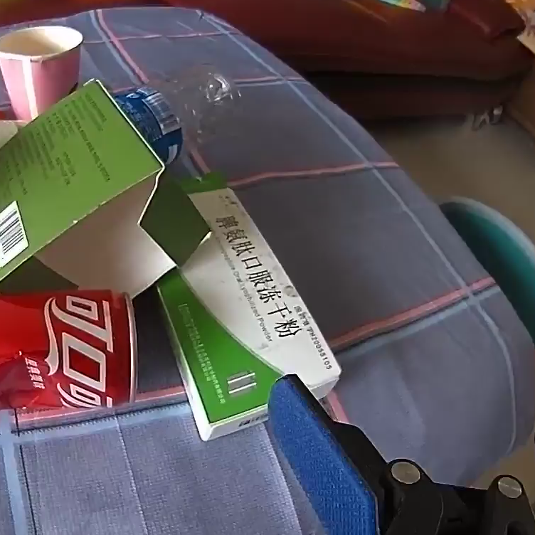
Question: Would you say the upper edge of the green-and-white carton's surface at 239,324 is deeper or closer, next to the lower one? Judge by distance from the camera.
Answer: Deeper.

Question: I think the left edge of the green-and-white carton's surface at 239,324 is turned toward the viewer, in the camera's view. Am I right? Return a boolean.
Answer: True

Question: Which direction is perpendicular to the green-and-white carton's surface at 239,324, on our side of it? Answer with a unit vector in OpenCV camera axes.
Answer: x=0.20, y=-0.62, z=-0.76

